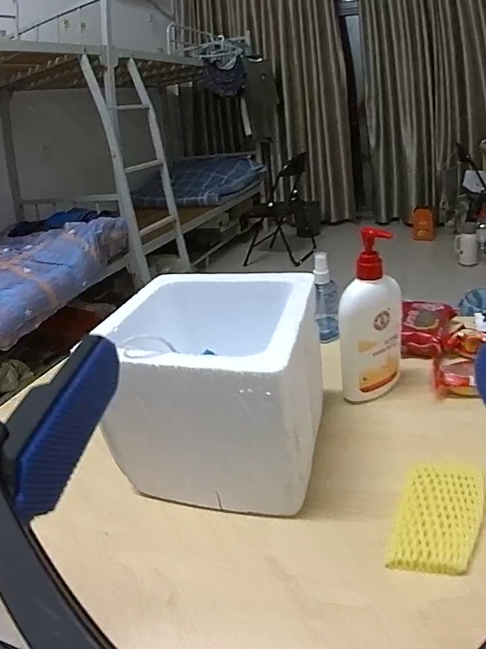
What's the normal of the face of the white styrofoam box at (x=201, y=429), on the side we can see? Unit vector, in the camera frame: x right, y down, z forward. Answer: (-0.26, 0.47, -0.84)
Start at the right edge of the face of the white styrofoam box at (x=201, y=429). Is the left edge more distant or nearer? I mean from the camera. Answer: More distant.
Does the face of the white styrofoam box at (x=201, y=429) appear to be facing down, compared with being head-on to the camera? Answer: Yes.
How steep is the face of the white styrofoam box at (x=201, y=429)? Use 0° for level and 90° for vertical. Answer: 90°.
